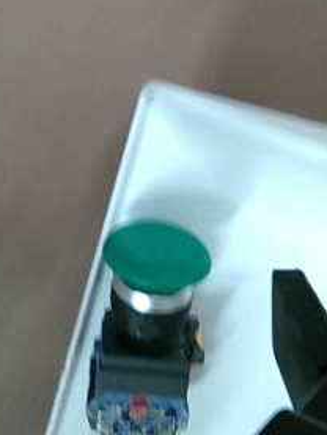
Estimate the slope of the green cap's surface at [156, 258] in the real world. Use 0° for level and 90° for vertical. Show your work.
Normal (right, down, forward): x=0.11, y=-0.67, z=-0.73
Up: x=0.03, y=0.43, z=-0.90
Result: 68 degrees

